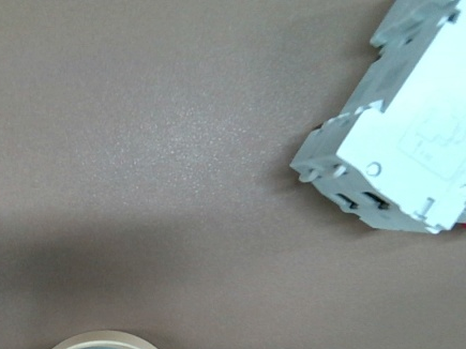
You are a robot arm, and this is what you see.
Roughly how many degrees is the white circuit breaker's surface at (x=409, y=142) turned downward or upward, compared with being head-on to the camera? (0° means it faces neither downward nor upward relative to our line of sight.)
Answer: 8° upward
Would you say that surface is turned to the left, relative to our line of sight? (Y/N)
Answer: N
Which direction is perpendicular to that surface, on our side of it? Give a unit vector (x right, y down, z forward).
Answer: [0.26, -0.07, -0.96]
